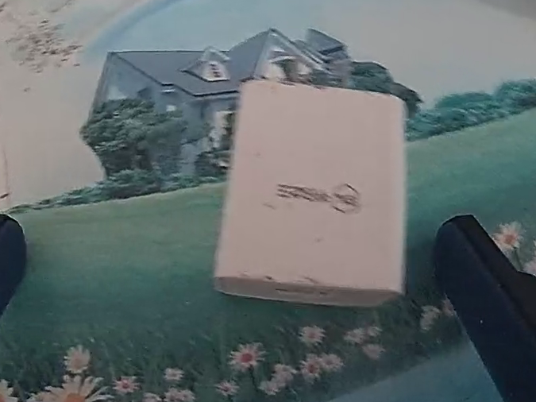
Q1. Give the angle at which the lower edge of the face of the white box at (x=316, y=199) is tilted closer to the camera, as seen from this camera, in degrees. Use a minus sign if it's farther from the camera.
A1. 18

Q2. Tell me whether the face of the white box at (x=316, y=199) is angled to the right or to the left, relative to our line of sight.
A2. Right

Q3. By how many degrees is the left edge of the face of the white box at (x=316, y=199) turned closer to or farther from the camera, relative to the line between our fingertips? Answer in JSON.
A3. {"direction": "farther", "degrees": 1}

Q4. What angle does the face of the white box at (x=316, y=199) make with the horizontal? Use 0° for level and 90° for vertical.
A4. 2°

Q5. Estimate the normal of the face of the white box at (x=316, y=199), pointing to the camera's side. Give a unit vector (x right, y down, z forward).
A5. (0.08, -0.31, -0.95)

